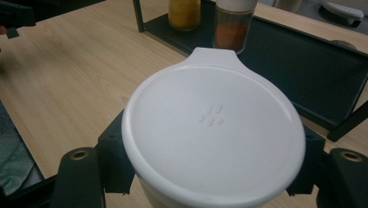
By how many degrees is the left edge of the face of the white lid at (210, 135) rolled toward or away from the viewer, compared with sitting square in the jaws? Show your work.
Normal (right, down, forward): x=0.04, y=-0.65, z=-0.76
Line between the fingertips: x=1.00, y=0.01, z=0.01
Result: toward by 2 degrees
